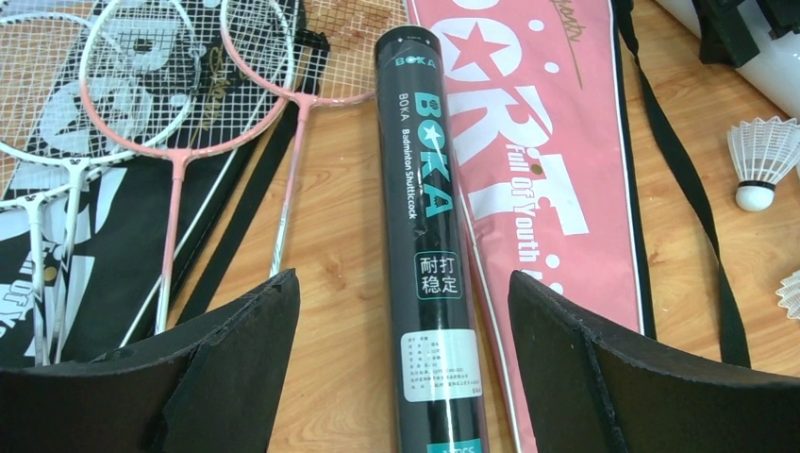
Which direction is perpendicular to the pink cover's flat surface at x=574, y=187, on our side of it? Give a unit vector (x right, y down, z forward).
[0.08, -0.38, -0.92]

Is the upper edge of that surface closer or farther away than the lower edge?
farther away

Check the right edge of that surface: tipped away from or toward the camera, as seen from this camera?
away from the camera

